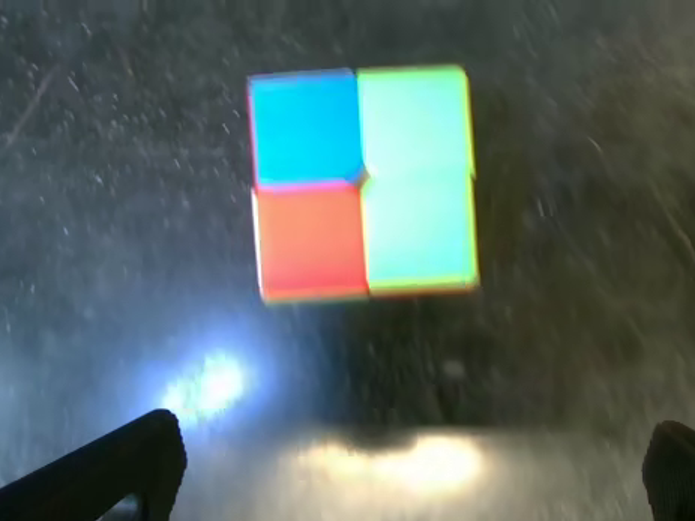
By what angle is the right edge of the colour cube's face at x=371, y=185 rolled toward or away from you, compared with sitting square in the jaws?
away by 1 degree
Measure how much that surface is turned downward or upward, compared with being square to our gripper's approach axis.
up by 29 degrees
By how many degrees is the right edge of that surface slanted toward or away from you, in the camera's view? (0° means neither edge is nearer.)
toward by 4 degrees
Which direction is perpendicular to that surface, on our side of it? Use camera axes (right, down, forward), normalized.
[-0.12, -0.03, -0.99]
